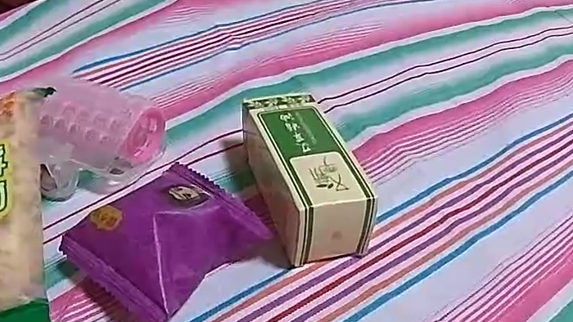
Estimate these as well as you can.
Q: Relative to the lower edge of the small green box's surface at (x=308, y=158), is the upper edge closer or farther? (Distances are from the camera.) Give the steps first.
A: Normal (right, down, forward): (0.05, -0.77, -0.63)
Result: Farther.
